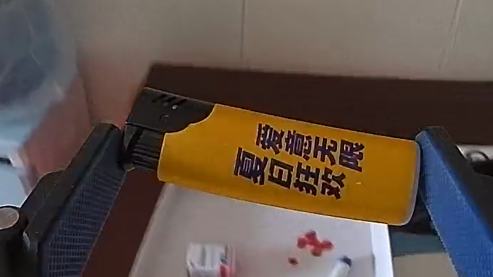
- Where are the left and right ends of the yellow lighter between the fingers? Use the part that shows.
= 125,125 and 417,188
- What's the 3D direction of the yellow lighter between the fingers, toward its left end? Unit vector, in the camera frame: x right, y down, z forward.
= x=-0.97, y=-0.22, z=0.13
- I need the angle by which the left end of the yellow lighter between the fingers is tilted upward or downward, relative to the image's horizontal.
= Upward by 12°.
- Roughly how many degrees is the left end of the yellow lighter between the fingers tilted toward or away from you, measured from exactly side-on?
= Away from me by 4°.
